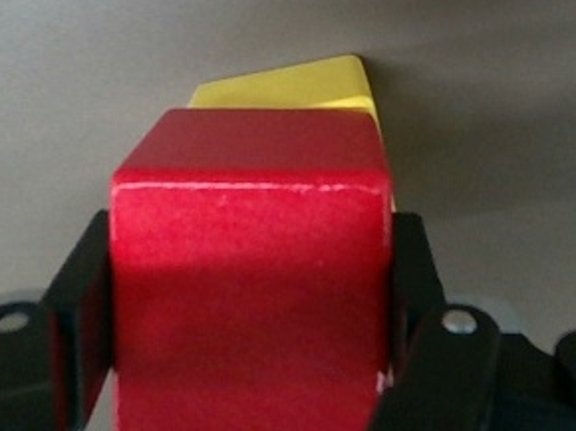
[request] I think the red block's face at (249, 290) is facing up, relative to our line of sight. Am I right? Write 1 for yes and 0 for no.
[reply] 0
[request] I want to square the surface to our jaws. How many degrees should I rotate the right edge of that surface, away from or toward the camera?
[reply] Turn it away from the camera by 2 degrees
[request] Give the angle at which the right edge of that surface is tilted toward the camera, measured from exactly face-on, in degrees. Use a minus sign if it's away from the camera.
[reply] 7
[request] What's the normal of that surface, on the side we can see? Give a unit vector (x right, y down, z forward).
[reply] x=-0.06, y=0.31, z=-0.95
